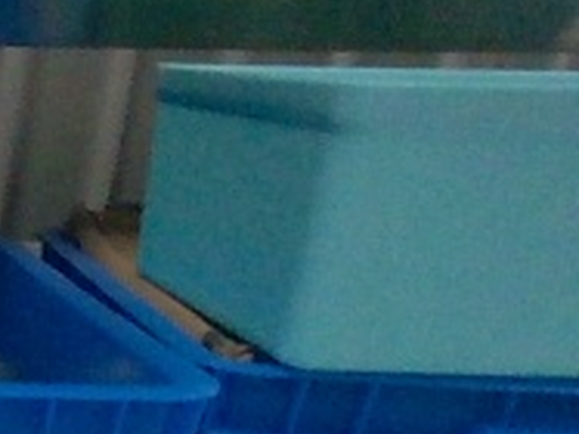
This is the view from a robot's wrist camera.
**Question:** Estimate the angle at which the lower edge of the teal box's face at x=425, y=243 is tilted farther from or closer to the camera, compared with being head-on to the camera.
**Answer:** 12 degrees farther from the camera

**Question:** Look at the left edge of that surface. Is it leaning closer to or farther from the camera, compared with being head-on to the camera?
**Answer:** closer to the camera

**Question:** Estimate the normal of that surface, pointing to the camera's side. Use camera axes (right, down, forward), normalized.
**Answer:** x=0.33, y=0.17, z=-0.93

